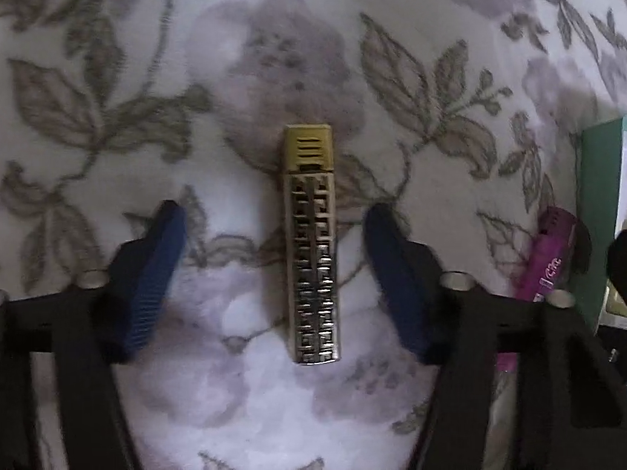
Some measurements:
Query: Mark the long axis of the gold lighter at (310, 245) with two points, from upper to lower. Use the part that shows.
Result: (304, 124) and (312, 365)
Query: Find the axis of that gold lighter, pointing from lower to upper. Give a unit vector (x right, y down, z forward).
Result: x=-0.04, y=-1.00, z=-0.08
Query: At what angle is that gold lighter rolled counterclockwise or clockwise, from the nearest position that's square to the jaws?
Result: 2° counterclockwise
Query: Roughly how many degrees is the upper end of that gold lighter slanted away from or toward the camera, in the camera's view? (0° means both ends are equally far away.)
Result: 7° toward the camera
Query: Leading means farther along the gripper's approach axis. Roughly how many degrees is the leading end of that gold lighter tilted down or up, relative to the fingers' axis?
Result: 60° up
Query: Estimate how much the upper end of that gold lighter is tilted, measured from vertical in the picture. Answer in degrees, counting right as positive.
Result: -2
